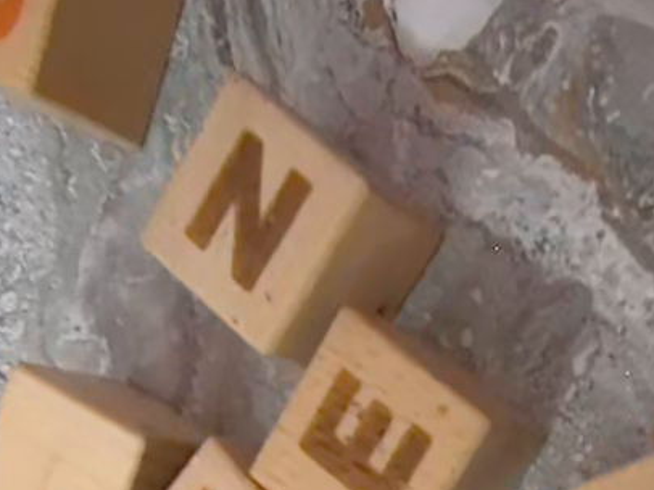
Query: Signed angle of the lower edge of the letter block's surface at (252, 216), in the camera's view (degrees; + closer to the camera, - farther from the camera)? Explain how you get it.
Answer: Normal (right, down, forward): (-0.46, -0.21, -0.87)
Result: 15
